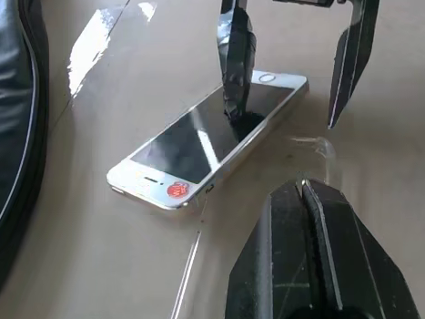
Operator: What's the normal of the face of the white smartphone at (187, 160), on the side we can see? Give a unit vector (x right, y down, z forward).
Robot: (-0.20, -0.74, -0.64)
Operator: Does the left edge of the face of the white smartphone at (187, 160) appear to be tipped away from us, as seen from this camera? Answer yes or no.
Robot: Yes
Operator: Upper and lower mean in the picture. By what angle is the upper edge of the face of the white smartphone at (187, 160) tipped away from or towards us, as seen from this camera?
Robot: 50 deg away
